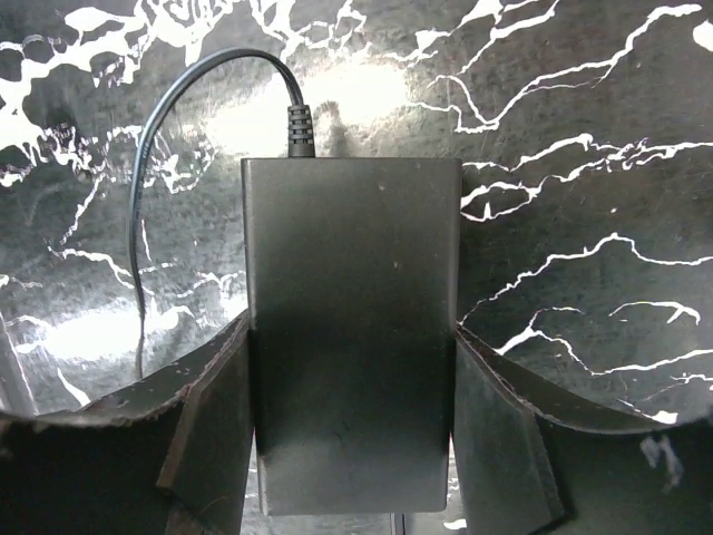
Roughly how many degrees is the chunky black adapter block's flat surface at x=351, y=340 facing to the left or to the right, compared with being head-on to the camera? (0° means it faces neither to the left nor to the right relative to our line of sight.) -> 0 degrees
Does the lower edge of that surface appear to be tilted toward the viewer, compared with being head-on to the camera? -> no
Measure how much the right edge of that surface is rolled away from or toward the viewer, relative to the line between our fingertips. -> 1 degree away
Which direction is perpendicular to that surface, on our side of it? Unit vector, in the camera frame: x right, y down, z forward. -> [0.01, 0.18, -0.98]
